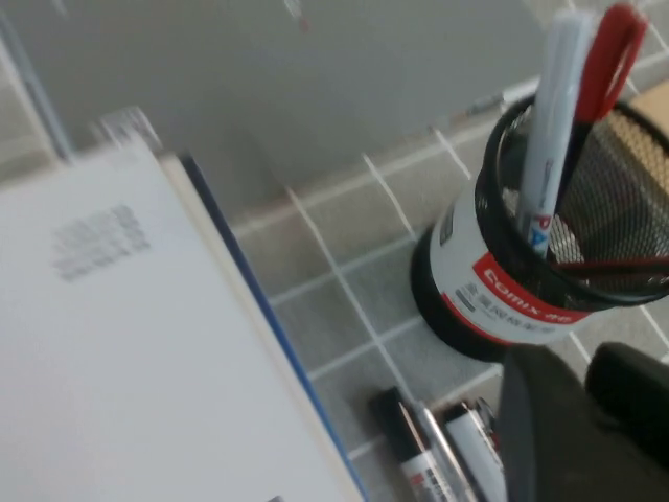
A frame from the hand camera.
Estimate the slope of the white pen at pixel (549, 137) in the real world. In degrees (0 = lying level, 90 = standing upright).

56°

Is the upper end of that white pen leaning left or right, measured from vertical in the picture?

Right

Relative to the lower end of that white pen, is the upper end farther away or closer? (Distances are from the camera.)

Closer

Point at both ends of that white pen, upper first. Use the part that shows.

(572, 11) and (527, 253)

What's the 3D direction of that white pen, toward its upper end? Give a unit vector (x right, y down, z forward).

x=-0.03, y=-0.82, z=-0.58

